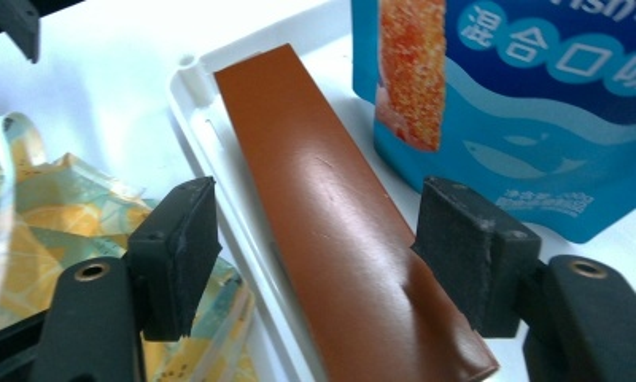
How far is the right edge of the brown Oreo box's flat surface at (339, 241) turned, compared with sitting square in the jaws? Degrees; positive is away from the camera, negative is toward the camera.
-9

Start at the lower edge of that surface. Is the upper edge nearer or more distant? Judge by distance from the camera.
More distant.

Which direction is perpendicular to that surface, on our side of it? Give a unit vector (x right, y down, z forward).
x=-0.10, y=-0.53, z=-0.84

